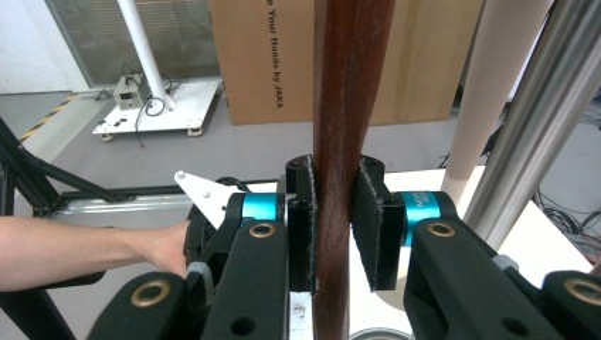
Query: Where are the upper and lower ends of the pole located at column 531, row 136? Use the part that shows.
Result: column 598, row 0 and column 481, row 243
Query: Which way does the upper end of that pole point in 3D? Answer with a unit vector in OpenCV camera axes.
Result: (-0.05, -0.79, -0.61)
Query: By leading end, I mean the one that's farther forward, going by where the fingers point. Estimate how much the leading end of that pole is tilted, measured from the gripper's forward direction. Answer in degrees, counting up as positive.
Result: -71
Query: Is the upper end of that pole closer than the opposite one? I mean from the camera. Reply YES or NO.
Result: YES
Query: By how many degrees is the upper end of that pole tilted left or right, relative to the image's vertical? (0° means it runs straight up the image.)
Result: 26 degrees right
